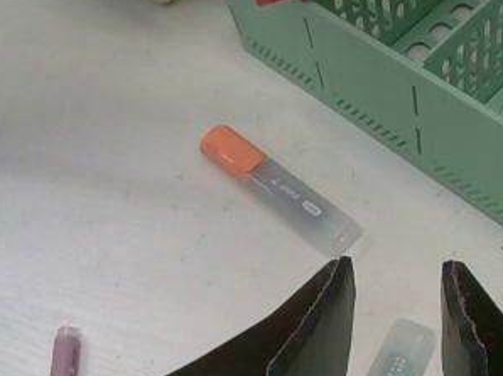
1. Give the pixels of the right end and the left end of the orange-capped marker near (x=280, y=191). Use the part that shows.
(x=350, y=248) and (x=208, y=132)
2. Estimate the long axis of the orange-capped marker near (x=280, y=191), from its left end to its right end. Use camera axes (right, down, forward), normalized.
x=0.68, y=0.57, z=-0.46
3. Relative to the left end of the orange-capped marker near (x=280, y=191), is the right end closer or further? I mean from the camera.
closer
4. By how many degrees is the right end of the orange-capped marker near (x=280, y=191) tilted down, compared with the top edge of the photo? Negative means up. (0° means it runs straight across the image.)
39
